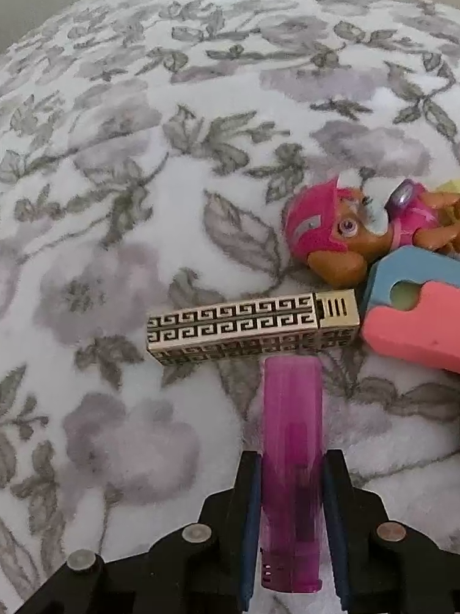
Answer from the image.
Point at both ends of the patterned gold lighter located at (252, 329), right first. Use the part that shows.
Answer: (359, 316) and (146, 344)
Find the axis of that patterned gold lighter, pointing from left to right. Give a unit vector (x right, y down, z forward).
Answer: (0.98, -0.13, -0.13)
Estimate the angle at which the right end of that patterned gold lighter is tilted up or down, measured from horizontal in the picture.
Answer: 7 degrees up
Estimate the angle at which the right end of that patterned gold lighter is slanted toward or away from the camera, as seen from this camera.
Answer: 5 degrees toward
